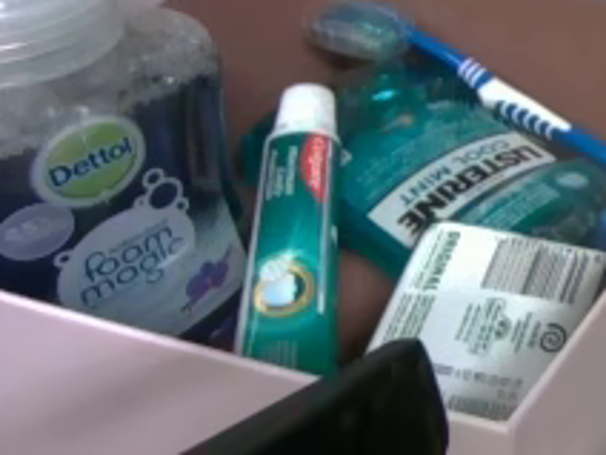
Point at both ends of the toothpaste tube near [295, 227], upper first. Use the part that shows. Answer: [305, 84] and [285, 378]
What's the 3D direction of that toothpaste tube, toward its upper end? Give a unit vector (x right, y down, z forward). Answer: [0.01, -0.86, 0.51]
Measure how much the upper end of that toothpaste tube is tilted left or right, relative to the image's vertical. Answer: 4° right
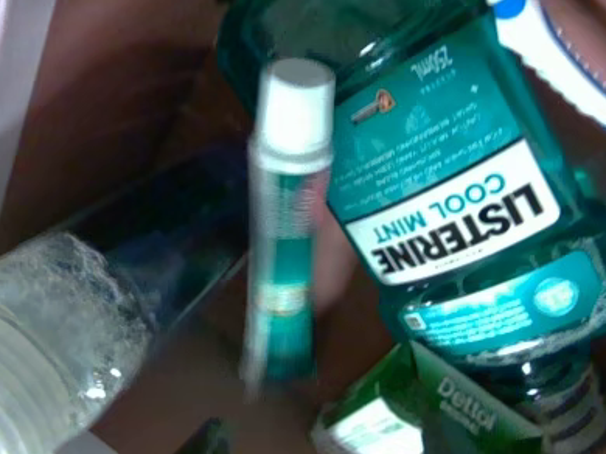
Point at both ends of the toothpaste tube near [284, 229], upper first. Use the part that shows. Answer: [294, 58] and [275, 394]
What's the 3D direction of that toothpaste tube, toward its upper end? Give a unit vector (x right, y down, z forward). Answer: [0.07, -0.75, -0.66]
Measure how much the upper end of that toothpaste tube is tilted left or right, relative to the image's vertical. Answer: 3° right
